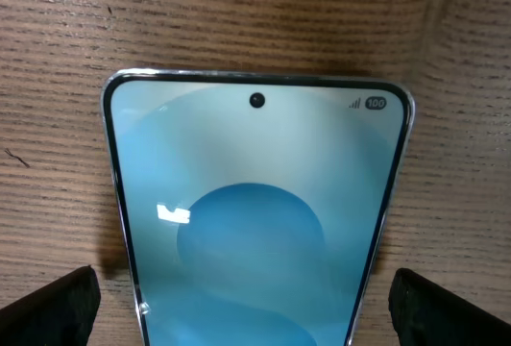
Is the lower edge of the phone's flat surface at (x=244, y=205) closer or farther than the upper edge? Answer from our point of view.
farther
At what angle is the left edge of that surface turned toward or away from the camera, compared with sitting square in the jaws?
toward the camera by 1 deg
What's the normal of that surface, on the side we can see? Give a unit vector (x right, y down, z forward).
x=0.02, y=0.43, z=-0.90
